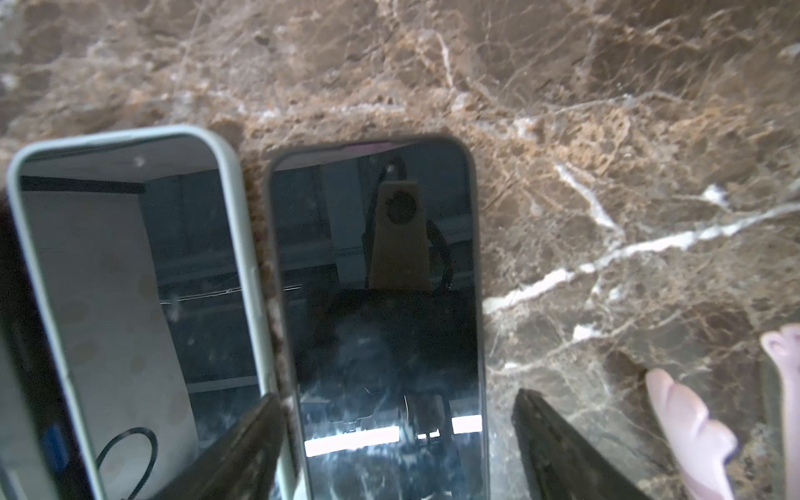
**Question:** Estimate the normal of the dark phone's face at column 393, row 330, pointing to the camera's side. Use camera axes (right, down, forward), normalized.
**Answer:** x=0.06, y=0.15, z=-0.99

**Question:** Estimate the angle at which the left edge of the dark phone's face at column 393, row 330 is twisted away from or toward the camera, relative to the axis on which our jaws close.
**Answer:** 3° toward the camera

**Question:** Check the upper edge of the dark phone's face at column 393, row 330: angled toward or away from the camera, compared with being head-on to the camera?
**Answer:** Toward the camera

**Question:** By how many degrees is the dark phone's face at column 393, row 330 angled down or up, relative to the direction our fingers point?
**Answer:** 18° up

